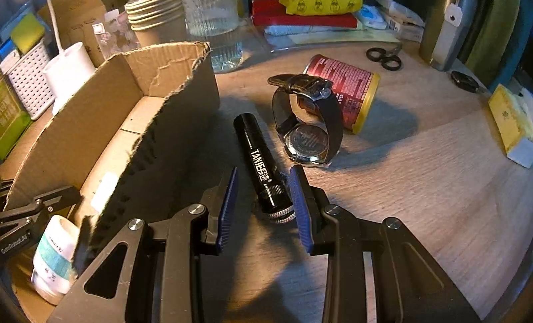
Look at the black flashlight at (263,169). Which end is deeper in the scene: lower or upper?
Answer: Upper
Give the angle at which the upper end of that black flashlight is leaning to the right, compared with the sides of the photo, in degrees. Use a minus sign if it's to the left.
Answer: -20
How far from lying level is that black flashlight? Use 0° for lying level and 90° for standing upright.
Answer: 2°
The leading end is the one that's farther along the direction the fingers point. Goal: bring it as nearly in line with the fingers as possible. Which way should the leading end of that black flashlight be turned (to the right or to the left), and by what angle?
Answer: Turn it 19° right
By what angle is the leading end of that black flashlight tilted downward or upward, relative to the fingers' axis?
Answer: 29° up
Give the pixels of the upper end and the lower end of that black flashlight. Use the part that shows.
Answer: (243,113) and (283,223)
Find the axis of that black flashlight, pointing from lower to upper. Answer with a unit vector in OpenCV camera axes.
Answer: (-0.30, -0.80, 0.52)
